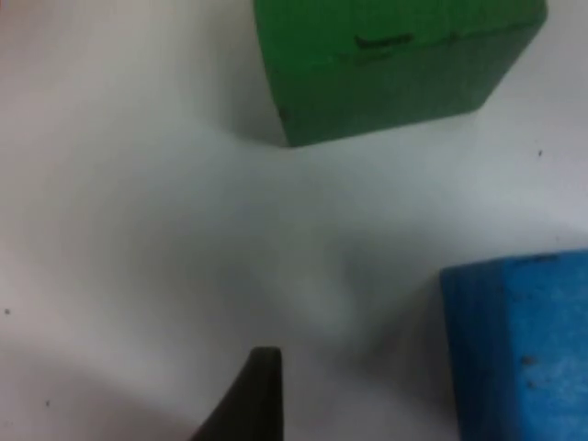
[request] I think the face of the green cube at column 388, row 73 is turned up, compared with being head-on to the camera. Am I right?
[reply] No.
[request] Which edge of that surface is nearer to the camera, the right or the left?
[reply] The left edge.
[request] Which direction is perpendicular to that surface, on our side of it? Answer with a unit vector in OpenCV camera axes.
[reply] (0.18, 0.97, -0.16)
